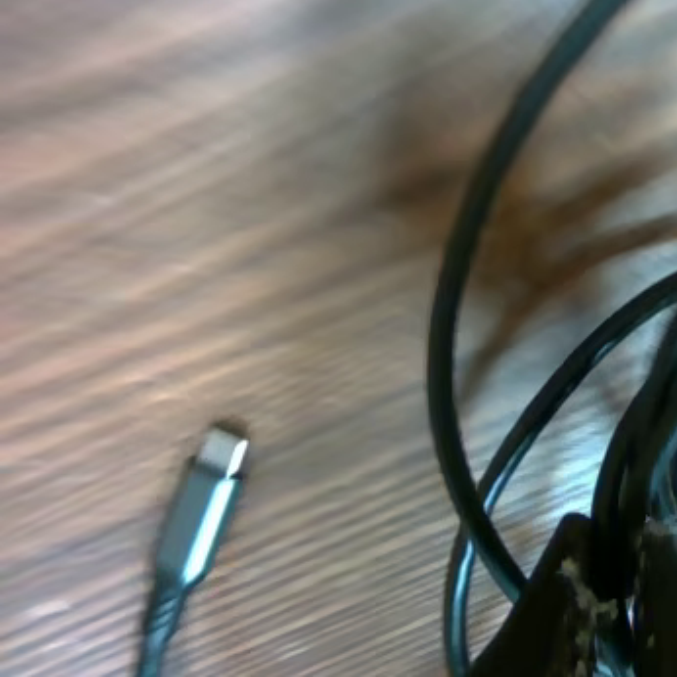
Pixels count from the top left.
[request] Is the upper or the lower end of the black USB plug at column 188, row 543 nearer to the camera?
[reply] Upper.
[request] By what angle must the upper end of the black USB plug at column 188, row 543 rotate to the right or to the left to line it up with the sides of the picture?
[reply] Turn it 19° left.
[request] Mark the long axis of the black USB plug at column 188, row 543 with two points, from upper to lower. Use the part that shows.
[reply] column 227, row 429 and column 140, row 676
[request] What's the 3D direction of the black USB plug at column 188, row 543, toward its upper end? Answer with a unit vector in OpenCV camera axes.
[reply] [0.30, -0.84, -0.45]
